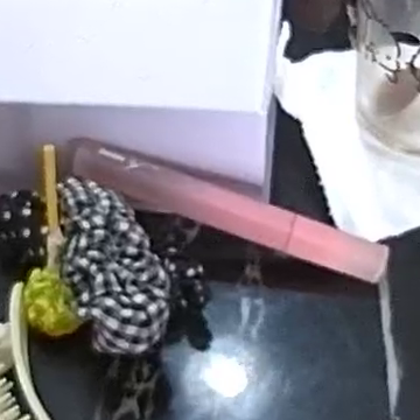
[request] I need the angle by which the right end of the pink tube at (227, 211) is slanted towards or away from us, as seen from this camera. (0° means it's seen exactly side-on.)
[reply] 2 degrees towards us
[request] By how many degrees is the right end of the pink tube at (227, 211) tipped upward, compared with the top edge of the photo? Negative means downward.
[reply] -20
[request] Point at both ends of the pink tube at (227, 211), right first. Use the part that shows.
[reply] (386, 269) and (68, 152)
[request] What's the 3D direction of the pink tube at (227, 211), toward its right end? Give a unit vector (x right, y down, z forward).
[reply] x=0.94, y=0.34, z=-0.05
